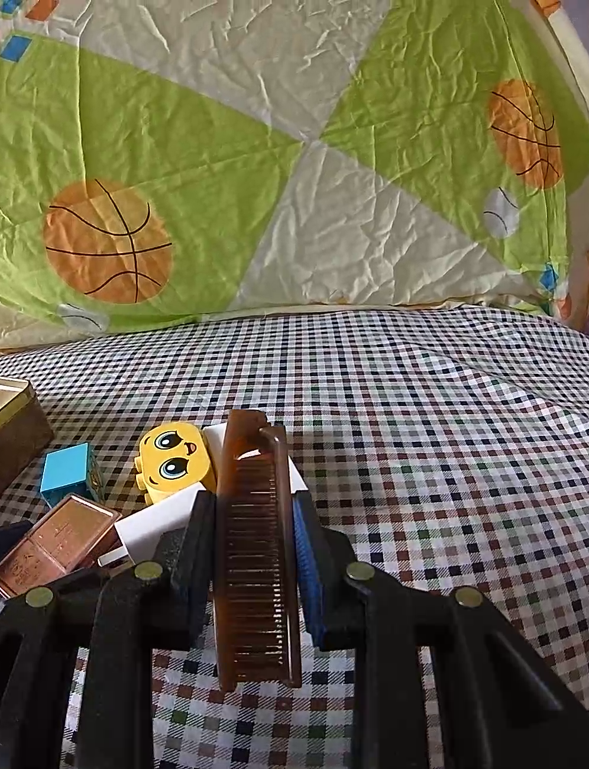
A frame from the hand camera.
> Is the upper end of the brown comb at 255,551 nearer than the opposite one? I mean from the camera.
nope
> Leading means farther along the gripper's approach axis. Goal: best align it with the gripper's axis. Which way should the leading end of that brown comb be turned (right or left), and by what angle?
0 degrees
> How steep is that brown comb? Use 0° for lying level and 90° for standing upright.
16 degrees
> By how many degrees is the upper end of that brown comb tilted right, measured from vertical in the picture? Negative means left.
-1
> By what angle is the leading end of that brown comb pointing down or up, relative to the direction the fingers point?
35 degrees up
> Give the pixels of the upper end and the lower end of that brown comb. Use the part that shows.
253,409 and 256,691
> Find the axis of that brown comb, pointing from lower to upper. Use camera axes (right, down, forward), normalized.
[-0.09, -0.73, 0.68]
